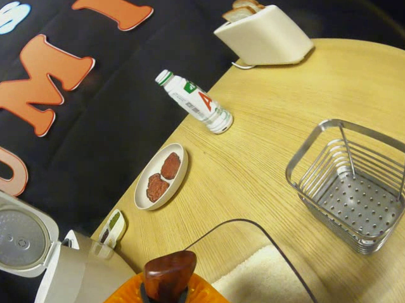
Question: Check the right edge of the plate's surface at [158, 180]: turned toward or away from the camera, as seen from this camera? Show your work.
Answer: Normal (right, down, forward): x=-0.69, y=-0.54, z=-0.48
Result: toward

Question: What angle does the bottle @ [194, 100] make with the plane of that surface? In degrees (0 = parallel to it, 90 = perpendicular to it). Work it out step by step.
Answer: Ends: right [227, 129]; left [159, 74]
Axis, left to right (right, down, forward): x=0.69, y=0.63, z=0.36
Other normal: x=-0.69, y=-0.54, z=-0.48
Result: 81 degrees

